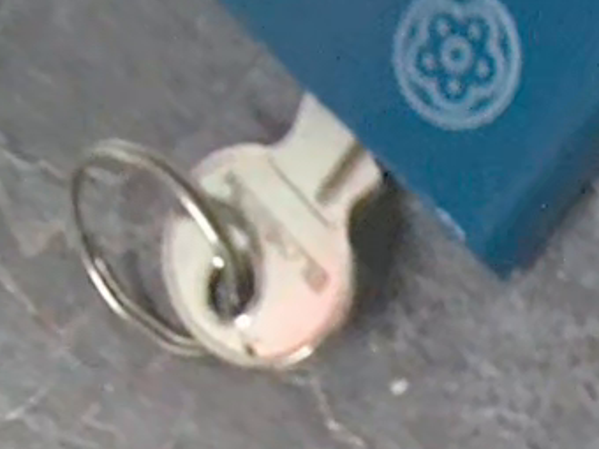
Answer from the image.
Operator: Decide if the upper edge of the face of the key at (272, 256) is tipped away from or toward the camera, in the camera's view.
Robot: Away
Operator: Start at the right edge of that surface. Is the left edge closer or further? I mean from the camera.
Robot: Further
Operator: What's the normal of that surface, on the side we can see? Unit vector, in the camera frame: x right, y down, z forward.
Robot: (-0.50, -0.28, -0.82)
